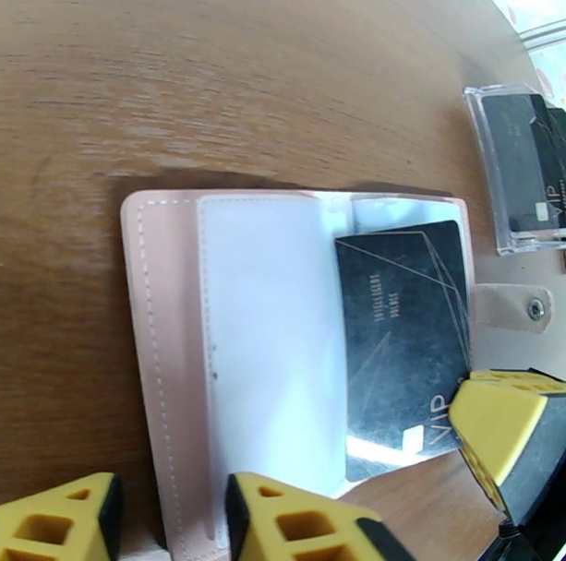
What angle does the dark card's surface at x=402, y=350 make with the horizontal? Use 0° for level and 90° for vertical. 18°
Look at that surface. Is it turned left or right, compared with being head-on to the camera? right
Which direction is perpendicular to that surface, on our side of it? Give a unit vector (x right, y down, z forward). [0.30, 0.00, -0.95]
